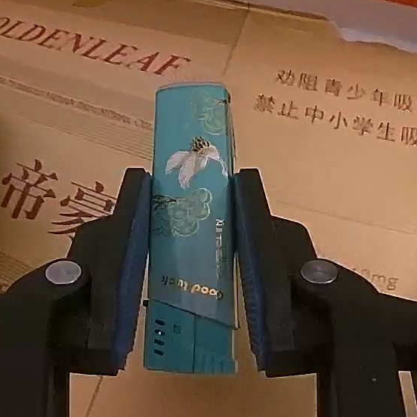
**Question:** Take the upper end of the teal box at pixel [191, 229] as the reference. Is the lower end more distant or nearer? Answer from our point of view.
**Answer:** Nearer.

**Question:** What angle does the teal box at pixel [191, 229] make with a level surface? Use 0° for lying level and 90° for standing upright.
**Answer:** 3°.

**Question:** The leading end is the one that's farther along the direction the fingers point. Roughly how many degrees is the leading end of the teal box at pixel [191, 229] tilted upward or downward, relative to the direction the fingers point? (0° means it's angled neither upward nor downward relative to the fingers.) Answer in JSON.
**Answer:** {"direction": "up", "degrees": 42}

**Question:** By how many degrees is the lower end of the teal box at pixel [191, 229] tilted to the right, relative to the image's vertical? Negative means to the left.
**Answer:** -1

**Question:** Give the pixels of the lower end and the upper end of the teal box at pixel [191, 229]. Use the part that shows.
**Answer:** [188, 373] and [194, 83]

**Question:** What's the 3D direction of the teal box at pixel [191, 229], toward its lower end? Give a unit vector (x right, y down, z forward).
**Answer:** x=-0.01, y=0.96, z=-0.27

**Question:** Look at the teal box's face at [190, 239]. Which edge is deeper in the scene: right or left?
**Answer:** Left.

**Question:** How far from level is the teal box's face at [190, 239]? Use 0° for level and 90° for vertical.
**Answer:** 4°.

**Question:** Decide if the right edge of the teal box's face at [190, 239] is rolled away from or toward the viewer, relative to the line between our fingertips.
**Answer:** Toward.

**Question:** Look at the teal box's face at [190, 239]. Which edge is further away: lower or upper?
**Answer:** Upper.

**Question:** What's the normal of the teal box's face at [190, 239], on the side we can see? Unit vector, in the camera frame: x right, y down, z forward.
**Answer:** x=-0.13, y=-0.27, z=-0.95

